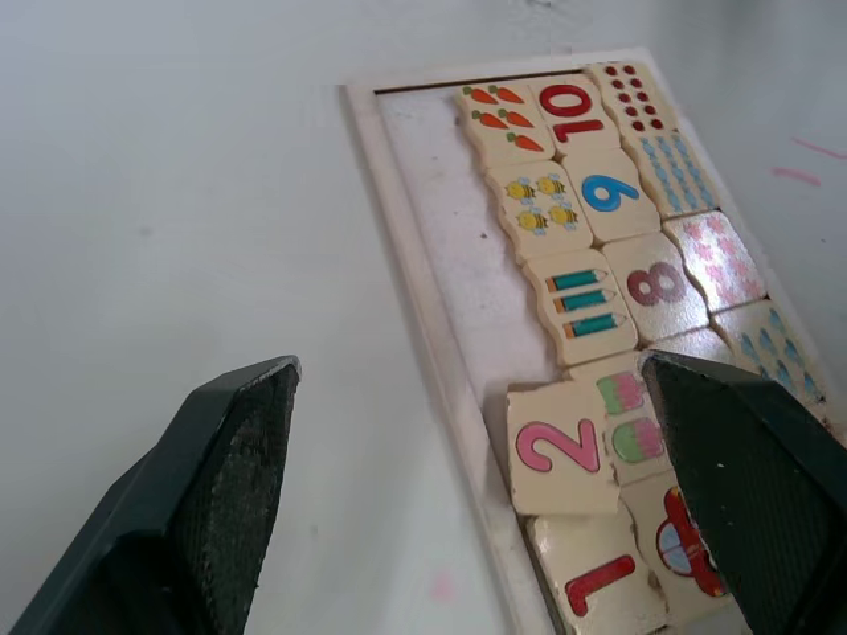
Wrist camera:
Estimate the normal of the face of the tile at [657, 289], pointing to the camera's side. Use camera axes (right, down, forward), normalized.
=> (0.16, -0.36, -0.92)
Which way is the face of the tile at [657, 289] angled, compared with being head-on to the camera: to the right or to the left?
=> to the right
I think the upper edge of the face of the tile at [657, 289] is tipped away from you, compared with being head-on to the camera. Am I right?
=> yes
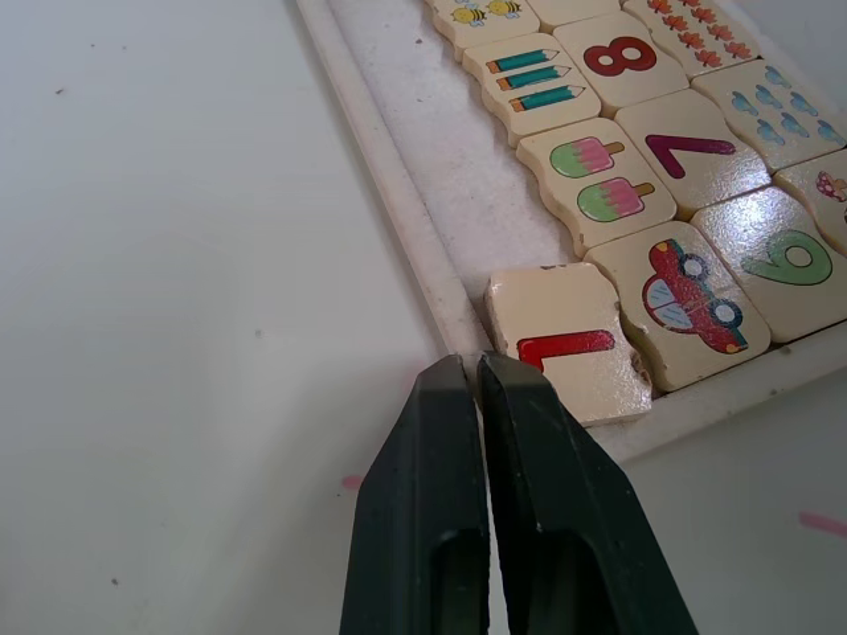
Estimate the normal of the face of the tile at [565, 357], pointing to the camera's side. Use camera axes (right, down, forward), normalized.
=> (0.06, -0.44, -0.89)
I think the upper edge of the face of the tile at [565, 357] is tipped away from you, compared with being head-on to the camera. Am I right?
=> yes
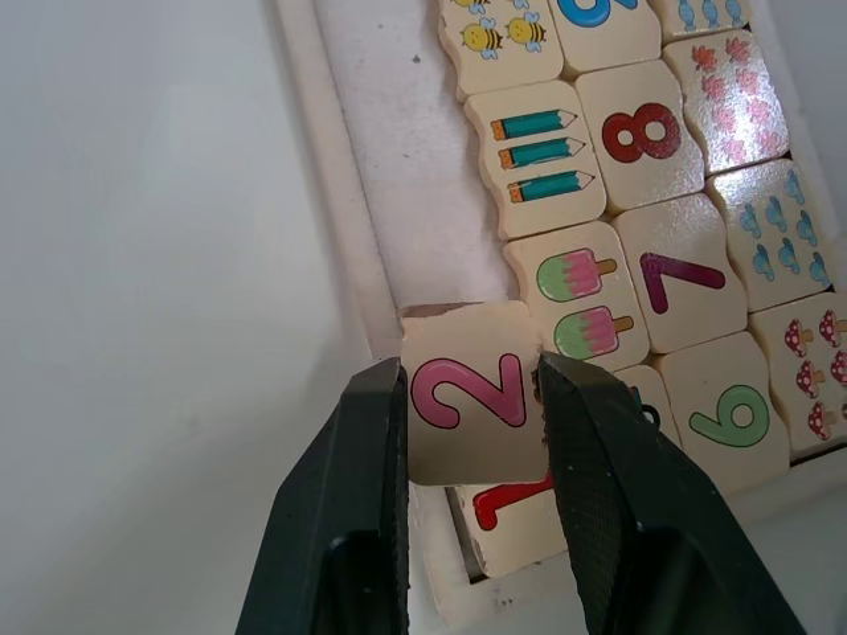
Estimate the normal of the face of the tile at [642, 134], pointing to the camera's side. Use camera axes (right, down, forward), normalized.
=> (0.14, -0.09, -0.99)
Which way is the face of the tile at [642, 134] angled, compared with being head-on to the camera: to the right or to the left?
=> to the right
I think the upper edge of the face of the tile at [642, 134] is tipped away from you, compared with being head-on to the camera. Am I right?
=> yes
